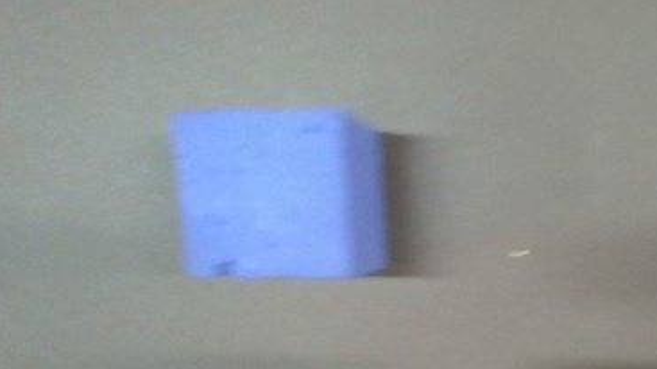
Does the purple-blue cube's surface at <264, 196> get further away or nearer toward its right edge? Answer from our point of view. Nearer.
